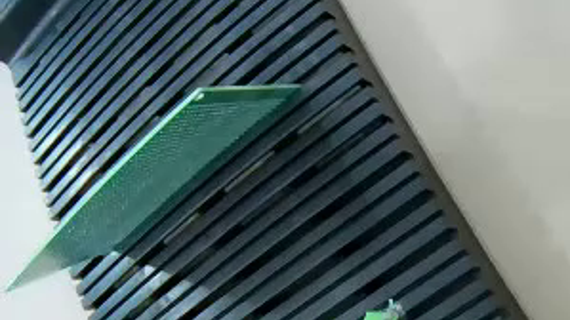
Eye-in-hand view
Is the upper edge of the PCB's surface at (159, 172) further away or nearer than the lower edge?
nearer

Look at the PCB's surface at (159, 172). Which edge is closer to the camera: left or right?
left

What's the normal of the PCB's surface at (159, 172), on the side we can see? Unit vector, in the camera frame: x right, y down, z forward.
(0.52, 0.83, -0.19)

